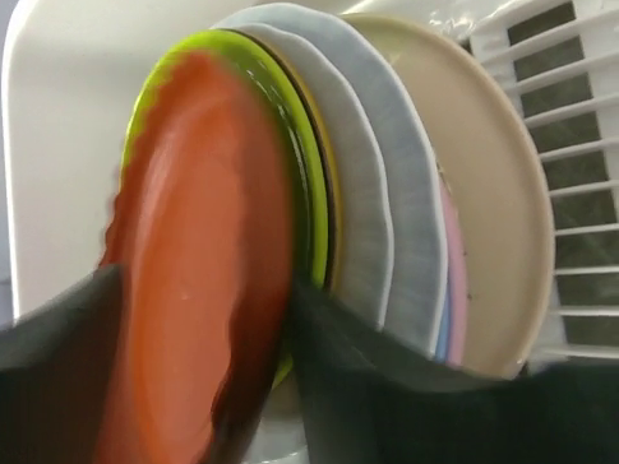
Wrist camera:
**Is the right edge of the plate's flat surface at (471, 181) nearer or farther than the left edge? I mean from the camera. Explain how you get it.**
Normal (right, down, forward): x=-0.56, y=0.11, z=-0.82
Result: nearer

